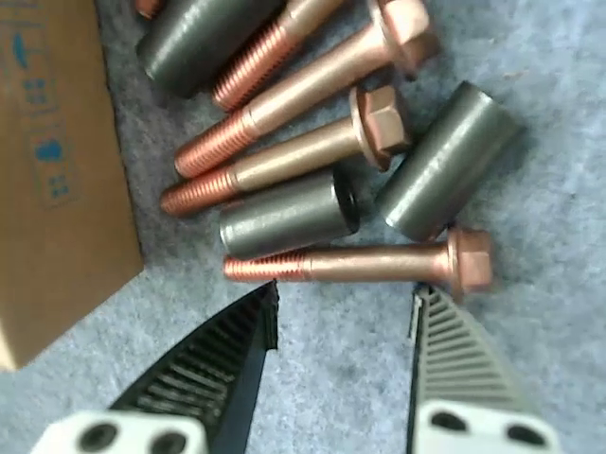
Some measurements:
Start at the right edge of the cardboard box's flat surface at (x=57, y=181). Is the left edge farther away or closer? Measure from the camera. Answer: closer
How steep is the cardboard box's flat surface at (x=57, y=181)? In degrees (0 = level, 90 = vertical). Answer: 89 degrees
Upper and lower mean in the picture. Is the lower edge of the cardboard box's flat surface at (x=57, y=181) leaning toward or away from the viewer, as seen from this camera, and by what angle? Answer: 1 degree away
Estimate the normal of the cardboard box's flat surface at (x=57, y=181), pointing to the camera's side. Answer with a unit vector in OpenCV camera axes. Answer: (0.97, 0.06, -0.24)
